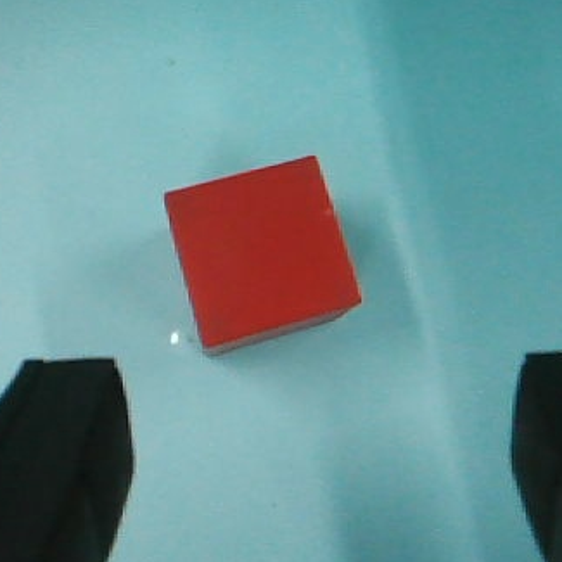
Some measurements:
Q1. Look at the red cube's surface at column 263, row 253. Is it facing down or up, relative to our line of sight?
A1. Up.

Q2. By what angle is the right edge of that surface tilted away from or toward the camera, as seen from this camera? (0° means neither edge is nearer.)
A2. Away from the camera by 3 degrees.

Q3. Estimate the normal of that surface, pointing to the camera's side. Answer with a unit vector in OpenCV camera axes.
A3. (0.08, -0.17, -0.98)

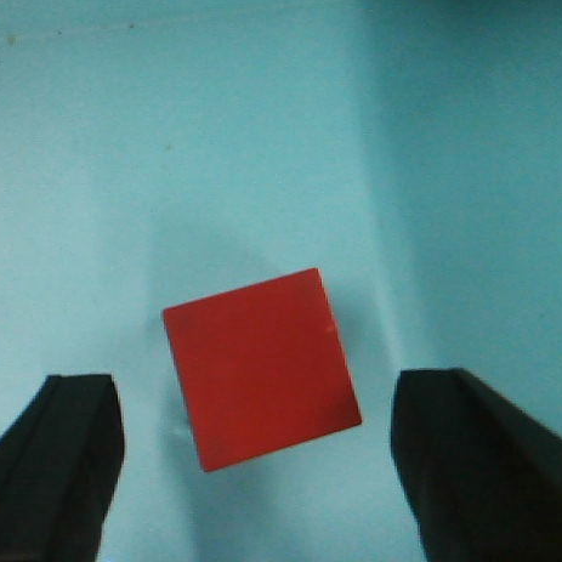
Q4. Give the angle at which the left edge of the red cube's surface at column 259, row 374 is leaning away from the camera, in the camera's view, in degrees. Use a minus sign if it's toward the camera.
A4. -6

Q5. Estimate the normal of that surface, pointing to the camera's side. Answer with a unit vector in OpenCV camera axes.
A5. (0.15, -0.08, -0.99)

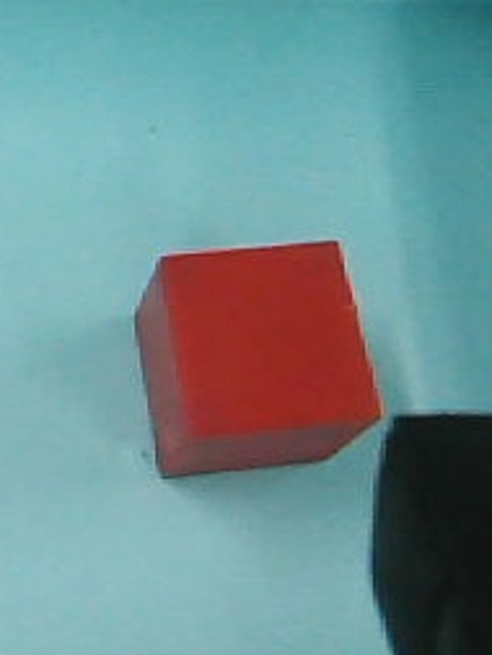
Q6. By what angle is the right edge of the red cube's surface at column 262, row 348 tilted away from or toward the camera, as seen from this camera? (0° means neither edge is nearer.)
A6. Away from the camera by 14 degrees.

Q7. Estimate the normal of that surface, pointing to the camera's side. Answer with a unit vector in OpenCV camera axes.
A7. (0.21, -0.32, -0.92)

